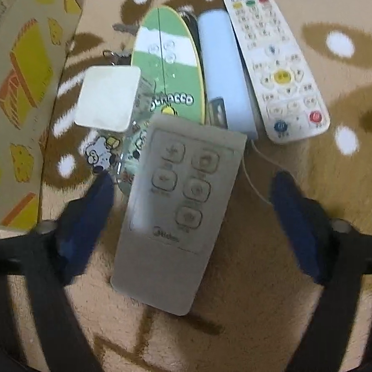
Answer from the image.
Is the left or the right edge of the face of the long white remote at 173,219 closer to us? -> Right
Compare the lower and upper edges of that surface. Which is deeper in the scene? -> Lower
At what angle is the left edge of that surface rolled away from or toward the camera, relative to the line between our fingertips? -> 10° away
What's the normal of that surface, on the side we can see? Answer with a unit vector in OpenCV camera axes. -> x=-0.21, y=0.14, z=-0.97
